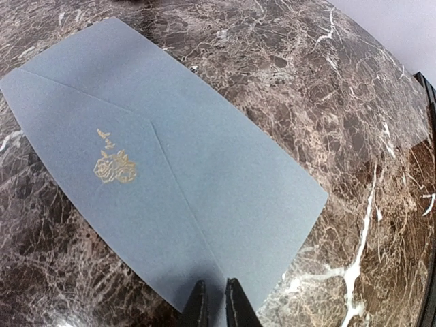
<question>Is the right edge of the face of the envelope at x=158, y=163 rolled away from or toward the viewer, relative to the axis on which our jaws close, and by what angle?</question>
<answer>15° away from the viewer</answer>
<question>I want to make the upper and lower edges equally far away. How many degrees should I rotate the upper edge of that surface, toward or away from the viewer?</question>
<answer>turn it 23° toward the viewer</answer>
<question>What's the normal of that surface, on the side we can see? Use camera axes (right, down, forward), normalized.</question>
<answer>x=0.27, y=-0.39, z=-0.88</answer>
